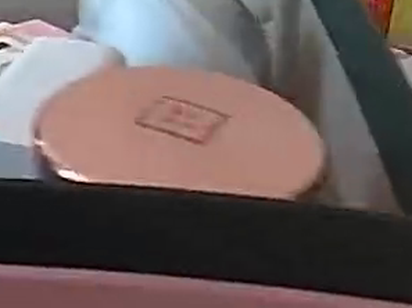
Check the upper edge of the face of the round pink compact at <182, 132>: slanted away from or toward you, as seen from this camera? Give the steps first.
Normal (right, down, forward): [0.12, -0.83, -0.54]
Result: Away from me.
